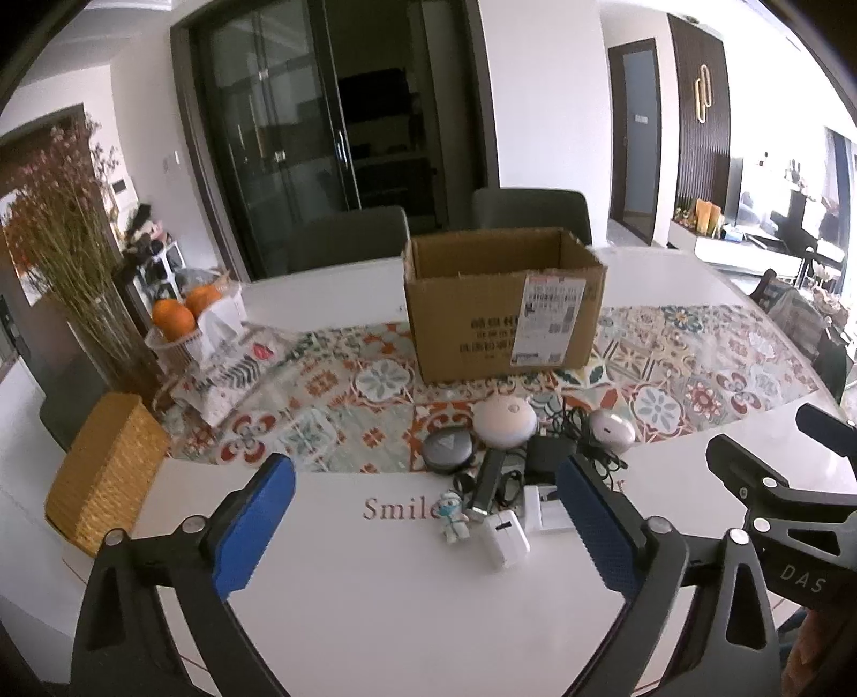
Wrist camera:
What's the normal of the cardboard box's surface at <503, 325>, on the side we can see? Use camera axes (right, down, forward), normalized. x=0.01, y=0.63, z=-0.77
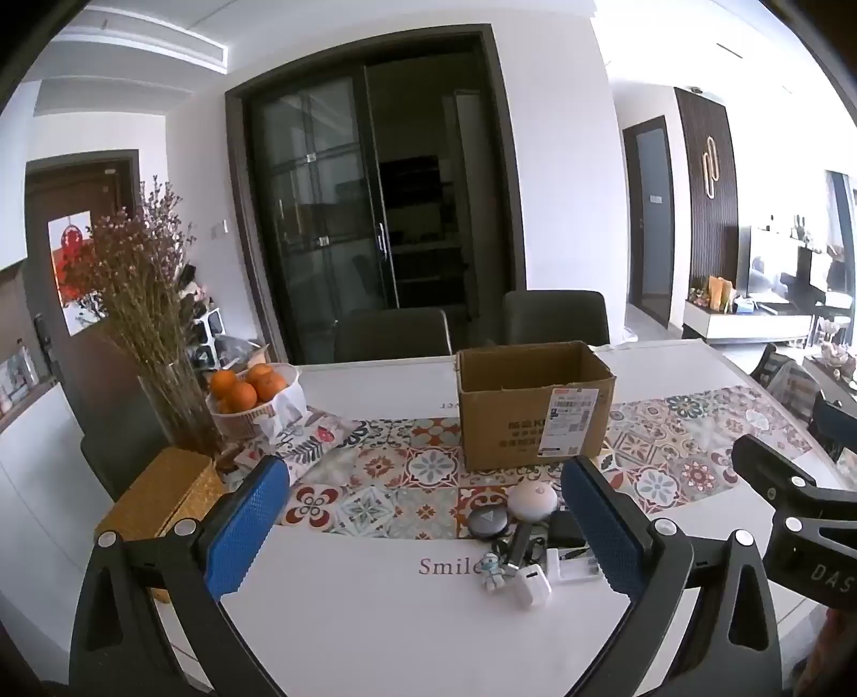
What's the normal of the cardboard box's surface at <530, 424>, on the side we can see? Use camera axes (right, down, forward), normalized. x=-0.06, y=0.41, z=-0.91
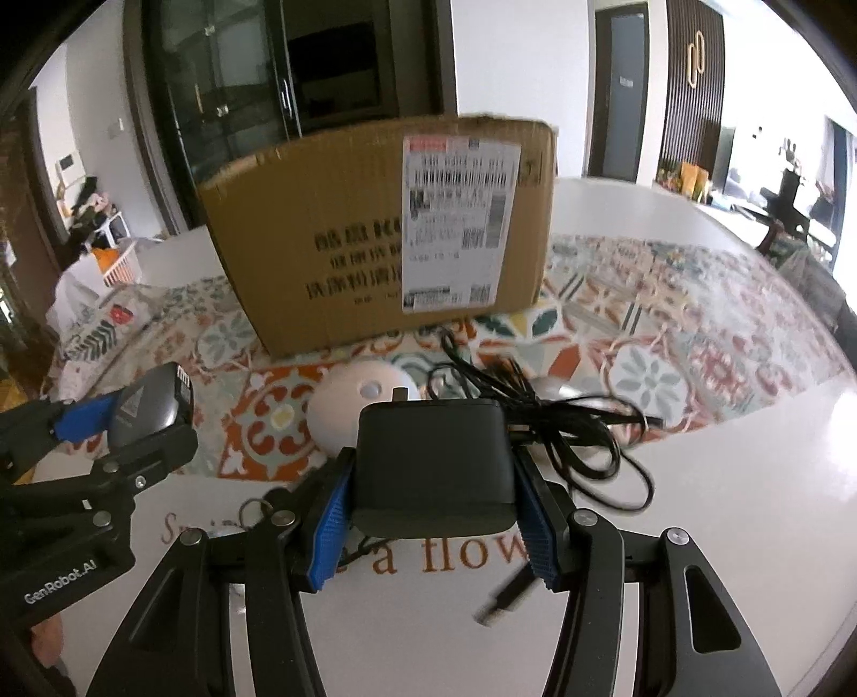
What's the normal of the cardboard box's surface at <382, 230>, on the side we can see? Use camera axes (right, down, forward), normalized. x=0.20, y=0.67, z=-0.72
